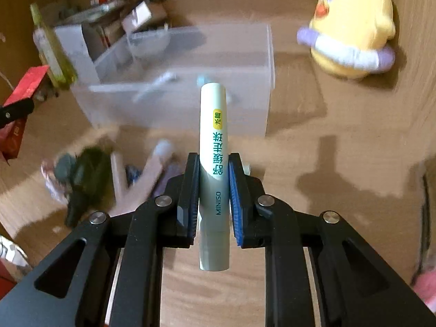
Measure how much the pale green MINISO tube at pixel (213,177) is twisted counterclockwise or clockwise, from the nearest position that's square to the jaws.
Counterclockwise by 1°

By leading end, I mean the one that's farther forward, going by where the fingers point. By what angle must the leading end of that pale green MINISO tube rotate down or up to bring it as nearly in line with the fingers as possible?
Turn it down by 53°

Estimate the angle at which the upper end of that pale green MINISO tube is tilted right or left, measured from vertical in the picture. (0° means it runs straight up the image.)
Left by 1°

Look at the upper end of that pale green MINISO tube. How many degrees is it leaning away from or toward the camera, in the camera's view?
Away by 4°

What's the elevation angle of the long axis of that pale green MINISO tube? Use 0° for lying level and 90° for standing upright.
26°

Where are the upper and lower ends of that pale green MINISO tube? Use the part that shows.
(212,82) and (215,271)

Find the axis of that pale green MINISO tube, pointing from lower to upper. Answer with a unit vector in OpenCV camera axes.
[-0.02, -0.99, 0.13]

